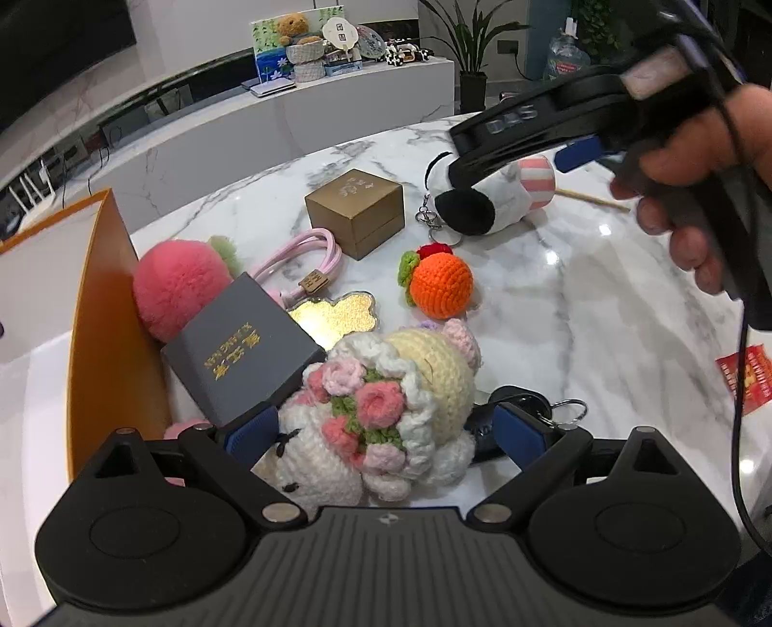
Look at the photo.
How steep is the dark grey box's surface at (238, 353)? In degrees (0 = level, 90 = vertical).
16°
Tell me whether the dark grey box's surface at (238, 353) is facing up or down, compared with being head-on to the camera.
up
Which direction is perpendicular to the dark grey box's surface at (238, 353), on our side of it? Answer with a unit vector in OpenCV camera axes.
x=0.04, y=-0.42, z=-0.91
